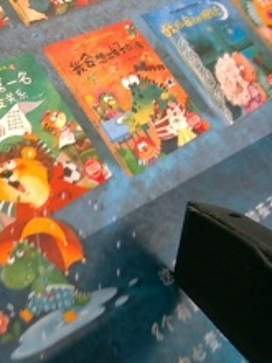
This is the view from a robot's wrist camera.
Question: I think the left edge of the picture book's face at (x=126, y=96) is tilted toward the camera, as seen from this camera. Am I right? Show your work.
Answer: Normal (right, down, forward): x=0.51, y=-0.36, z=-0.78
Result: yes

